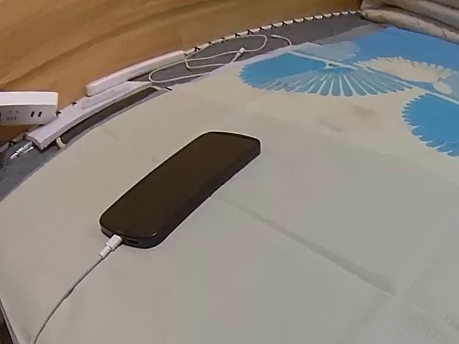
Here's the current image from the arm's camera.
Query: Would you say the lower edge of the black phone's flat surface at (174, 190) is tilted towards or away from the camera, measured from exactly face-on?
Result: towards the camera
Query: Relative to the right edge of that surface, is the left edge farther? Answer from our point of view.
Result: yes
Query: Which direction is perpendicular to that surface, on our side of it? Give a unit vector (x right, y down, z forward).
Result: [-0.15, -0.86, -0.50]
